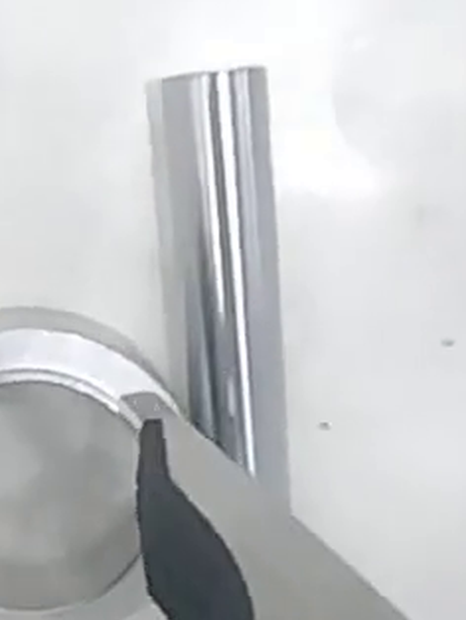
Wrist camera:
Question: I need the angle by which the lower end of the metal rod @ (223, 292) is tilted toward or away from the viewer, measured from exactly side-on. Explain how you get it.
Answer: Ends: lower (248, 503); upper (197, 71)
Axis, upper to lower (right, down, forward): [0.12, 0.97, 0.19]
Result: 11 deg away.

